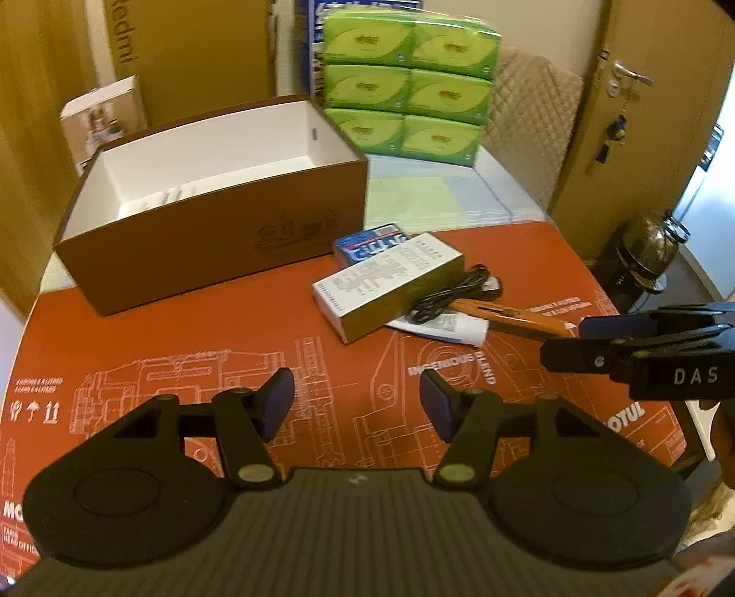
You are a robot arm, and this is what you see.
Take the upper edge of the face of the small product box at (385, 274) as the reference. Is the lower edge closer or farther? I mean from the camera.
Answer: closer
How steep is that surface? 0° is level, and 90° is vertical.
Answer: 15 degrees
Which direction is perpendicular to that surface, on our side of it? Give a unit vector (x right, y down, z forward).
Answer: (-0.14, -0.74, -0.66)
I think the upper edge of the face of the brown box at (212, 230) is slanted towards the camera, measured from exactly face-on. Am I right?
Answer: yes
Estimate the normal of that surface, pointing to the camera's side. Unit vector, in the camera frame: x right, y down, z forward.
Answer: (0.39, 0.75, -0.54)
